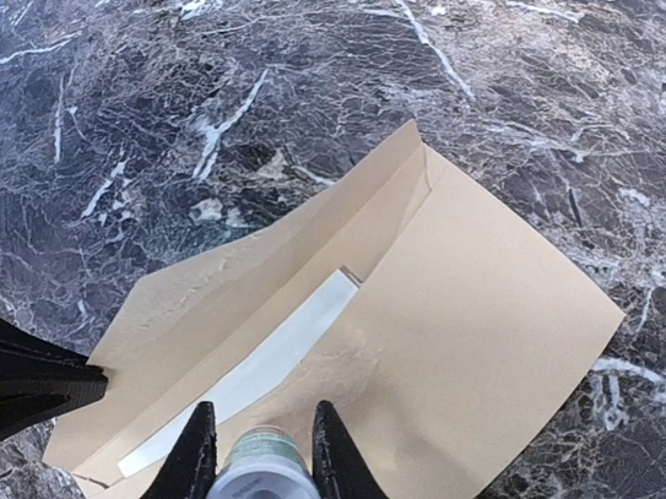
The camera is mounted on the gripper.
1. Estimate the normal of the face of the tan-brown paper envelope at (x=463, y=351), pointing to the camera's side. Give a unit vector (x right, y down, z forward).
x=-0.14, y=-0.29, z=-0.95
